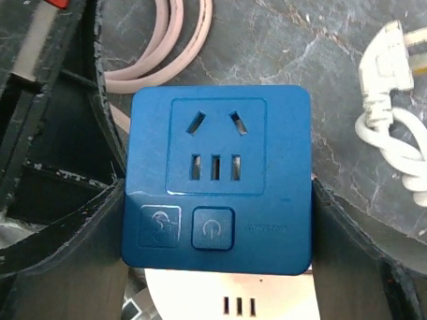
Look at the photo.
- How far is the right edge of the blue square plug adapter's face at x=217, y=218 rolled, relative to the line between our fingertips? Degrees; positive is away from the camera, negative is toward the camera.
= -6
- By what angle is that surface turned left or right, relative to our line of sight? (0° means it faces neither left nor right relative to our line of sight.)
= 7° left.
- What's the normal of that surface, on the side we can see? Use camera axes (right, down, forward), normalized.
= [-0.14, -0.07, -0.99]
